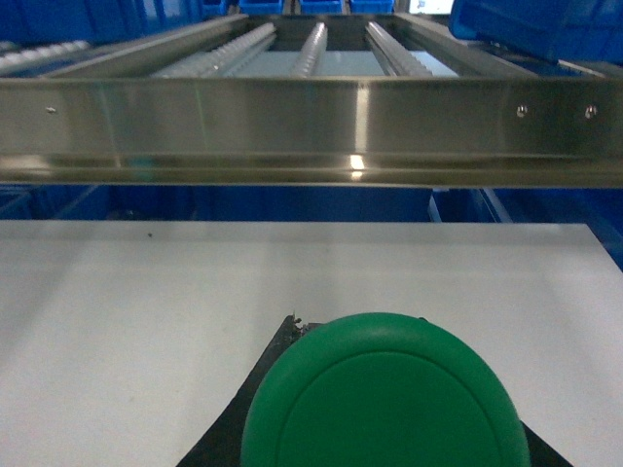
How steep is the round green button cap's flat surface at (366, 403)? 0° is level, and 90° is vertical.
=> 40 degrees
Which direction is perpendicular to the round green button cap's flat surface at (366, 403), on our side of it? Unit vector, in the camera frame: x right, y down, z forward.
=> x=-0.06, y=-0.15, z=-0.99
